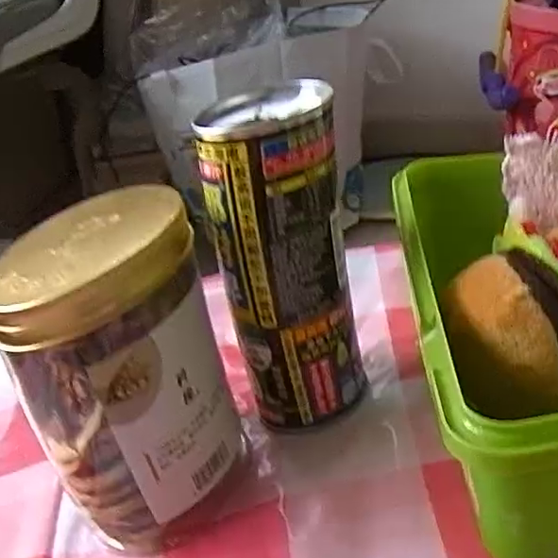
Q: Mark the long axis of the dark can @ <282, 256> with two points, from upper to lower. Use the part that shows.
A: <261, 87> and <319, 424>
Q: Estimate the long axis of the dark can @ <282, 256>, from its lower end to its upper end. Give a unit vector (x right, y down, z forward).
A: x=-0.21, y=-0.87, z=-0.45
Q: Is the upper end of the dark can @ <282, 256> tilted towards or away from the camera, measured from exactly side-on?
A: towards
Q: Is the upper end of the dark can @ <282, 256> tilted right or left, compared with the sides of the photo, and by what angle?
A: 10 degrees left
